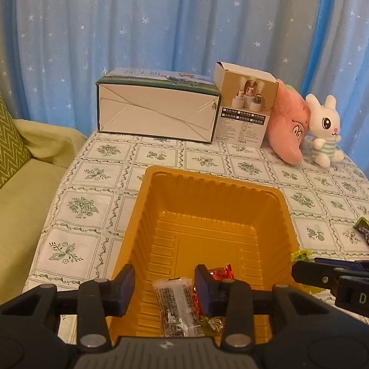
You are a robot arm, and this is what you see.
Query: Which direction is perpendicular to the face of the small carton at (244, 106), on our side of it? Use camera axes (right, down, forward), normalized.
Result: x=0.01, y=0.59, z=-0.81
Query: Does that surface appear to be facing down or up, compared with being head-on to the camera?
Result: Down
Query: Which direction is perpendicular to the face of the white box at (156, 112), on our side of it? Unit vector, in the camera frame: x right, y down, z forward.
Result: x=0.02, y=0.57, z=-0.82
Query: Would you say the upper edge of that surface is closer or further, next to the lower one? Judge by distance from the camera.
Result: Closer
